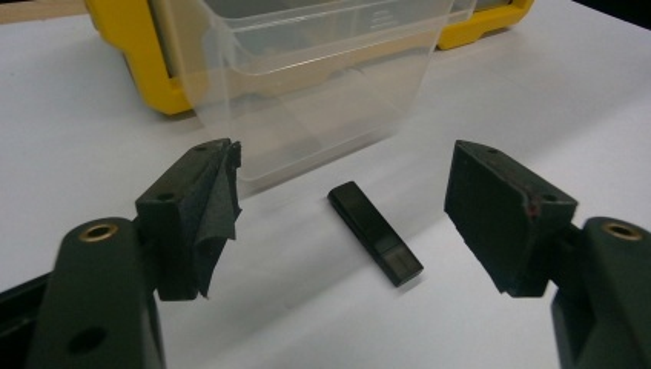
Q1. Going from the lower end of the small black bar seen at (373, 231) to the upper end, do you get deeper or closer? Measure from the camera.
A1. deeper

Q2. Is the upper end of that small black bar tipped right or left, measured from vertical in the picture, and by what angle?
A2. 38 deg left

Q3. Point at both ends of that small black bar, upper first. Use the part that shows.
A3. (338, 185) and (411, 279)

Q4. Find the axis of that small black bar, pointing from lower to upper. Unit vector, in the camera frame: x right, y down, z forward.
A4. [-0.52, -0.69, 0.50]

